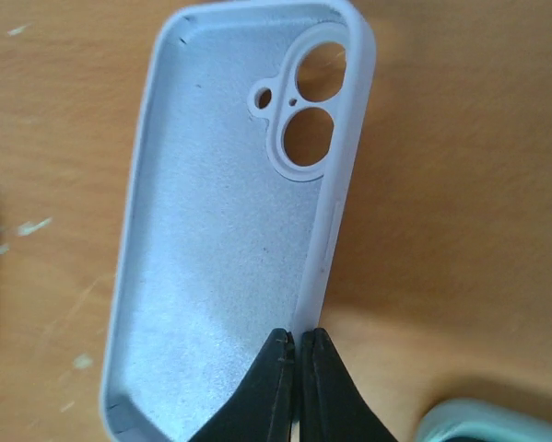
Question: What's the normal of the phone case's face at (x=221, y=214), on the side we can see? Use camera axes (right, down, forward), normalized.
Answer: x=-0.43, y=0.02, z=-0.90

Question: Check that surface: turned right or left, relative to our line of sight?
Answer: Left

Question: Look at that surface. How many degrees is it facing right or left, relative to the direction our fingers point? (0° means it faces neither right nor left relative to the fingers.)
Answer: Left by 24 deg

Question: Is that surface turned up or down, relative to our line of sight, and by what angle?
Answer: 0 deg

